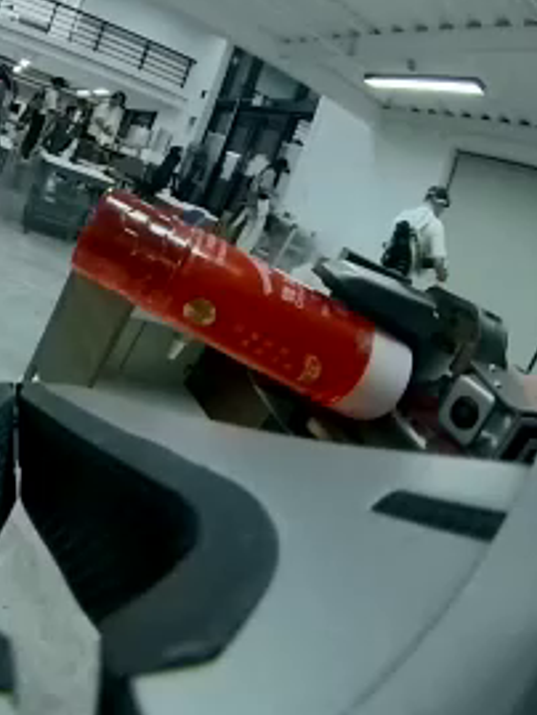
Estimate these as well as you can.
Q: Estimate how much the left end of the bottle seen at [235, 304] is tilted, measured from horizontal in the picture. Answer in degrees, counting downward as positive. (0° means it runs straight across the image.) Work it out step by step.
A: Ends: left [87, 218]; right [400, 401]
Result: -30
